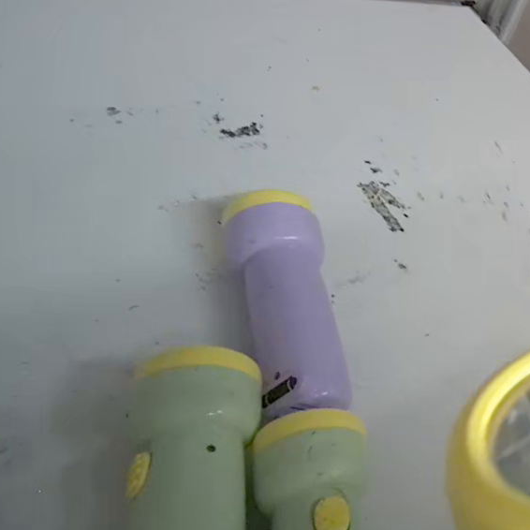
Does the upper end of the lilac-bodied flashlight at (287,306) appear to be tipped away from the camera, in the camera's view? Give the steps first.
Ends: upper (258,190); lower (315,417)
Axis, lower to upper (right, down, forward): x=-0.16, y=-0.77, z=0.62
Result: yep
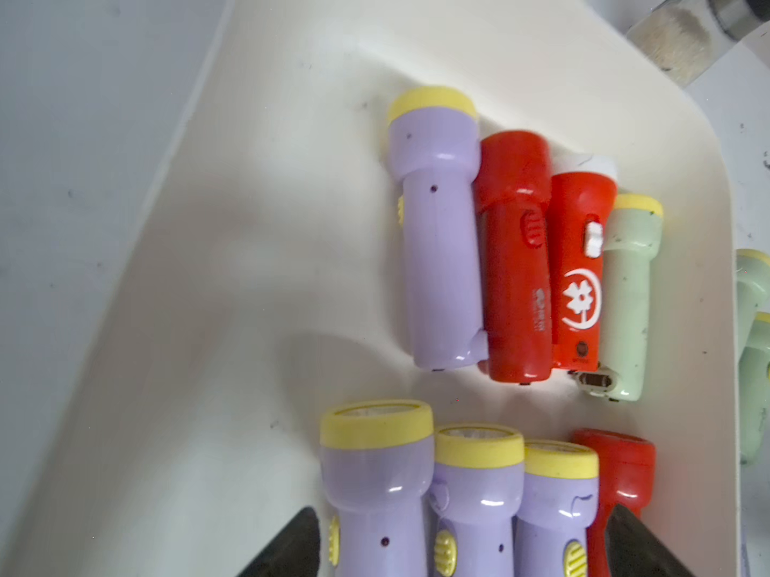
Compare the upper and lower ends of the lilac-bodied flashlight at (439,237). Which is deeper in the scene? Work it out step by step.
Ends: upper (433,86); lower (444,369)
Axis, lower to upper (right, down, forward): x=-0.03, y=-1.00, z=0.09
Result: upper
